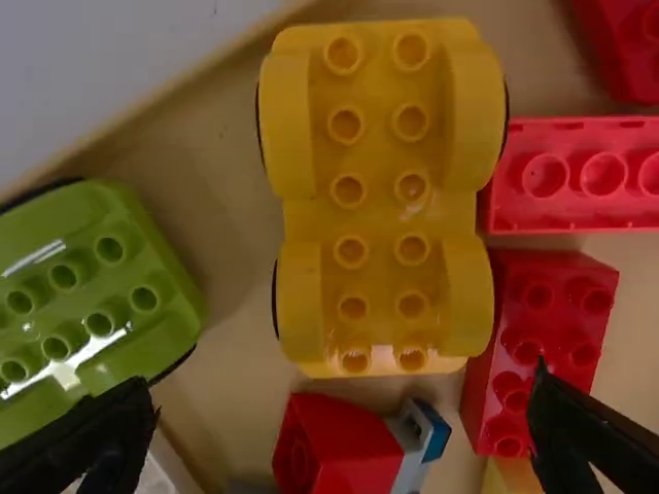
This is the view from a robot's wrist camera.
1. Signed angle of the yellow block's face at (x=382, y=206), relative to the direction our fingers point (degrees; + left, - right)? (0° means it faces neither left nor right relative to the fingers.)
2
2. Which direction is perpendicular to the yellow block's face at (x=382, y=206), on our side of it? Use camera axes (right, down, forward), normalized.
(-0.05, 0.21, -0.98)
